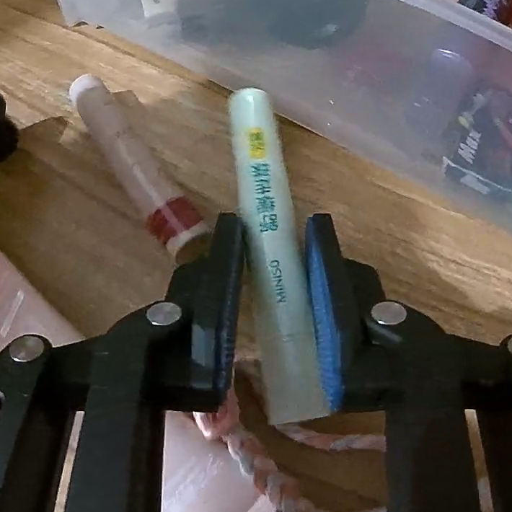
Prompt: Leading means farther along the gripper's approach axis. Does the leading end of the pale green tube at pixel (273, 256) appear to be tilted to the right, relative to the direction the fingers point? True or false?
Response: False.

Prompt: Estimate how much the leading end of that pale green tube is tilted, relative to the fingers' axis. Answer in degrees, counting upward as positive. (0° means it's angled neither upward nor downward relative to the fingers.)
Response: 33

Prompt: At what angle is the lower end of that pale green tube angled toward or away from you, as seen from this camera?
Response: Toward me by 28 degrees.

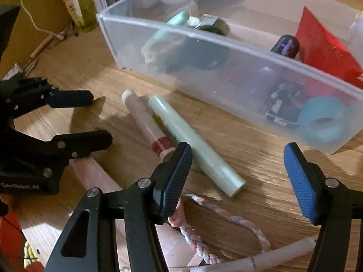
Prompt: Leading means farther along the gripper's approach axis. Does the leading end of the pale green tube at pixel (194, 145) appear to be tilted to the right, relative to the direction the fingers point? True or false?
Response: False.

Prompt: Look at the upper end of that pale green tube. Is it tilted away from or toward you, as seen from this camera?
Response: Away from me.

